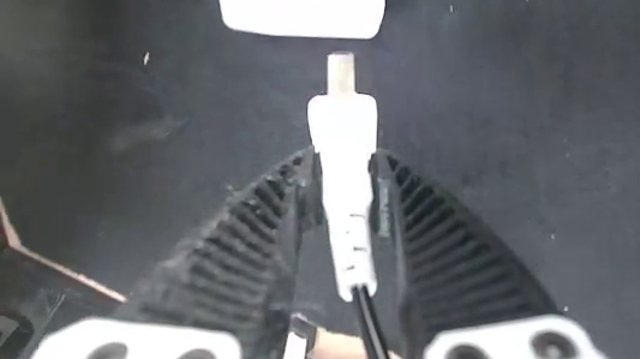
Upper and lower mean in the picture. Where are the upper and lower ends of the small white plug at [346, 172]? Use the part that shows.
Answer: [338, 53] and [356, 300]
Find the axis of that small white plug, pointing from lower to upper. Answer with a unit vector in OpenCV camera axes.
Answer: x=-0.07, y=-1.00, z=0.05
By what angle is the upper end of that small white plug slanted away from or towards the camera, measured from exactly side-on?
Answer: Away by 4 deg.
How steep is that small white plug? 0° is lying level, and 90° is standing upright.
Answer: 42 deg.
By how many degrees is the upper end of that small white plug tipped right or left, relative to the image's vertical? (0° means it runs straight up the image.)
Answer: Left by 4 deg.
